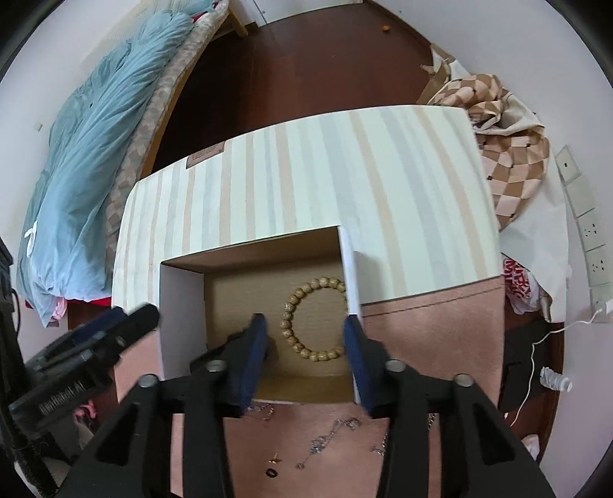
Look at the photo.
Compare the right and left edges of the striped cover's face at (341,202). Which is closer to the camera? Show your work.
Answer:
Normal (right, down, forward): (-0.28, -0.24, -0.93)
Result: Right.
